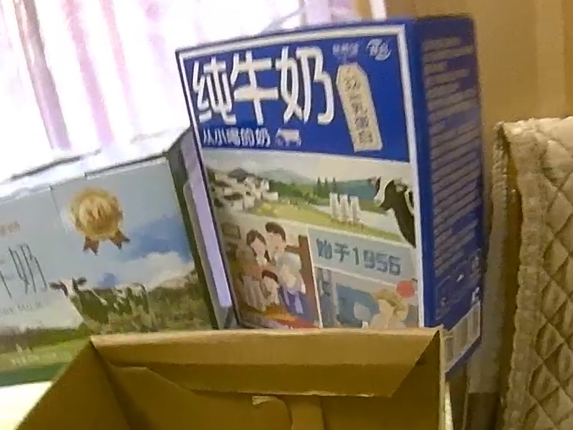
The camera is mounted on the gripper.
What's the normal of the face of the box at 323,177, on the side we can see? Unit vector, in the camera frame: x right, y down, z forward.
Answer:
(-0.66, 0.35, -0.67)
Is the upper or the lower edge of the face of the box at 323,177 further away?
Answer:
lower
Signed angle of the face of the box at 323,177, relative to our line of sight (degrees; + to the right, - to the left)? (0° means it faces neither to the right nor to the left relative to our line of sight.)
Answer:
-40
